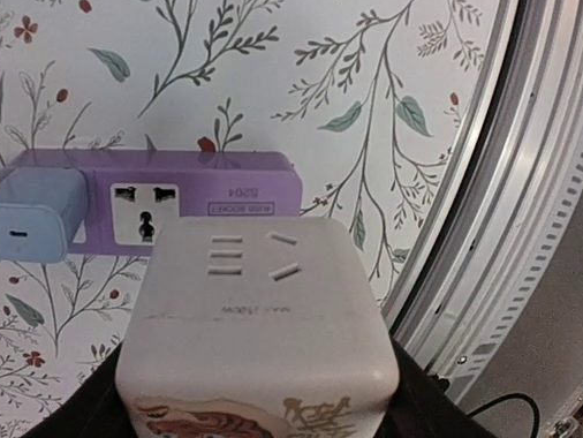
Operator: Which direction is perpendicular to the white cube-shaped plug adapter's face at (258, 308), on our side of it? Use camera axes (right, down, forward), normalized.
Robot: (0.06, -0.85, -0.52)
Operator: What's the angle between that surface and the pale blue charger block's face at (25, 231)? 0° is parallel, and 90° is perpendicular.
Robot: 85°
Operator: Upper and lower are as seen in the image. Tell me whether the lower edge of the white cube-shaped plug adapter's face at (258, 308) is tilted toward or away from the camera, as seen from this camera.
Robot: toward the camera
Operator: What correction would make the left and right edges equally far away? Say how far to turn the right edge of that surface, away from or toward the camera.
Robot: turn it 2° toward the camera
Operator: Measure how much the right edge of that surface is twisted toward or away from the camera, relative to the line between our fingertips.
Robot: 1° away from the camera
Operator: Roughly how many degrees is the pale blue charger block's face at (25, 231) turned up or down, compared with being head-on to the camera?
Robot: 30° down
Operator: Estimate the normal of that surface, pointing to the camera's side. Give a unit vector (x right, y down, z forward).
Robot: (0.25, 0.45, -0.86)
